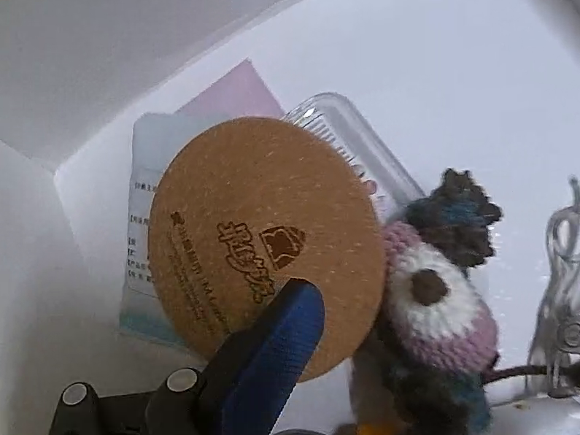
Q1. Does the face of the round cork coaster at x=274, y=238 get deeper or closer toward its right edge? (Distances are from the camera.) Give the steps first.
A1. Normal (right, down, forward): [-0.29, 0.01, -0.96]
Result: closer

